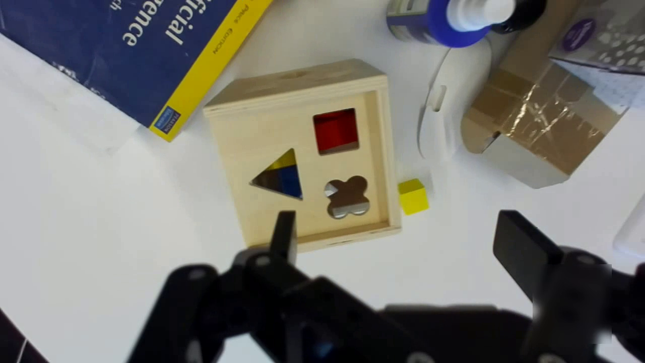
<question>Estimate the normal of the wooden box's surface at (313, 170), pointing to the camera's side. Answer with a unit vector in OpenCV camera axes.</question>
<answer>(0.07, 0.46, -0.89)</answer>
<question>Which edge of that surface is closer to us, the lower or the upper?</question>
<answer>The upper edge.</answer>
